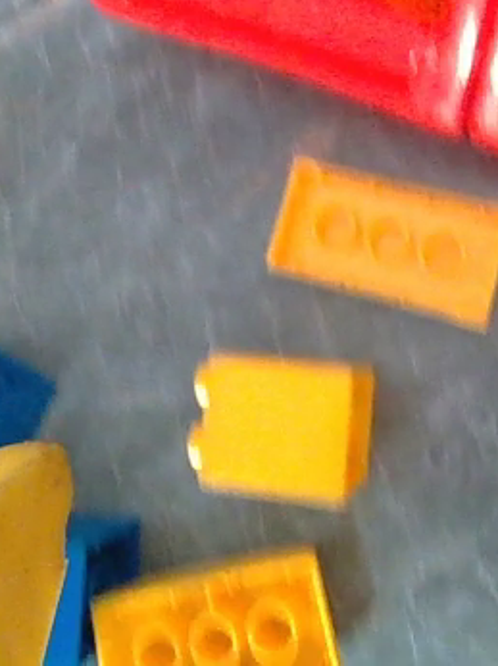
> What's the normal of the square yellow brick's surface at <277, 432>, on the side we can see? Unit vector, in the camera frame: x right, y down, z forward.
x=-0.35, y=-0.01, z=-0.94
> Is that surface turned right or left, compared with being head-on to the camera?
left
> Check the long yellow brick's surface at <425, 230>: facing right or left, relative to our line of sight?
left
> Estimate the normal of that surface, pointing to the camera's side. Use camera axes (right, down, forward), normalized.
x=-0.37, y=0.03, z=-0.93
